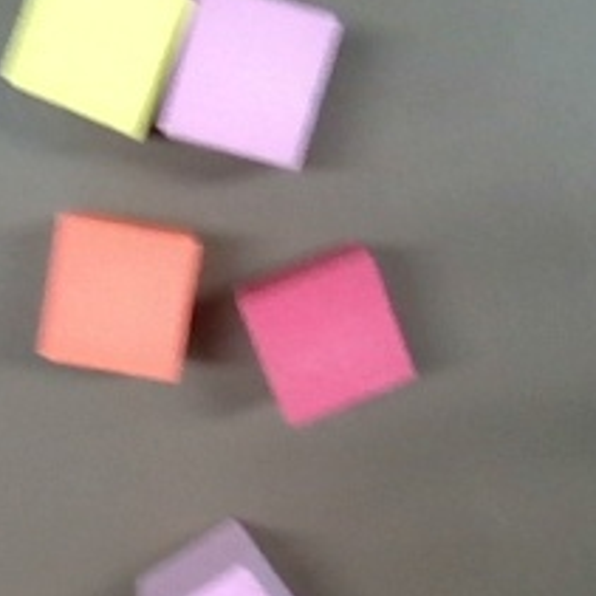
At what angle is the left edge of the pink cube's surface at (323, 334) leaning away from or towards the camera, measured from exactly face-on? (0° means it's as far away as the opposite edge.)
7 degrees towards
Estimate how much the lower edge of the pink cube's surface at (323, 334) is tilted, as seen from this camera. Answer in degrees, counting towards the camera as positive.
-10
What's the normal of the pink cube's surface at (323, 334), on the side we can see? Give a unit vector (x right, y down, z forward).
x=0.09, y=0.13, z=-0.99
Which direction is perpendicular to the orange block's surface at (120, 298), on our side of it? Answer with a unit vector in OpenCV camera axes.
x=0.11, y=0.14, z=-0.98
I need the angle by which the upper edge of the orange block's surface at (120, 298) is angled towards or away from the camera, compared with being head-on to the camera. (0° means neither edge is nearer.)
8 degrees towards
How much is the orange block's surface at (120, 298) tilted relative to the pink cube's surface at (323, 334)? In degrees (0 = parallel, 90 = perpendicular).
1 degree
